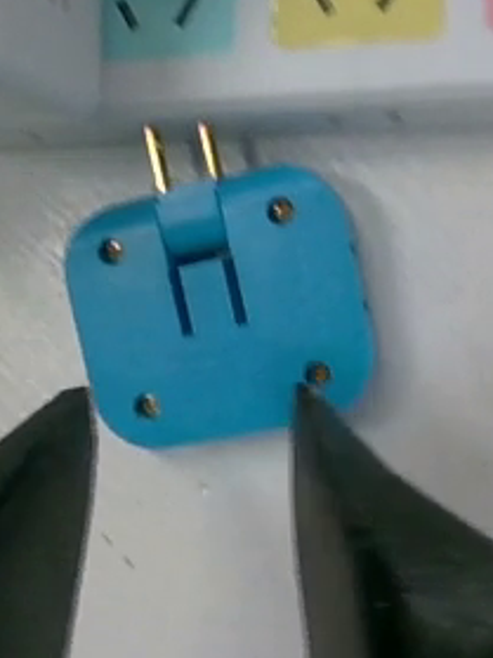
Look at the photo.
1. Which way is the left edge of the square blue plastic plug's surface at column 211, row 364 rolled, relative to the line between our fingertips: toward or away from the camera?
away
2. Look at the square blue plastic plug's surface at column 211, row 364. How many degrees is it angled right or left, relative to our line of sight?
15 degrees left
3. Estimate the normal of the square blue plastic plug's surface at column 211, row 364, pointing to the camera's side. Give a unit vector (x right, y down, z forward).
[-0.22, 0.09, -0.97]
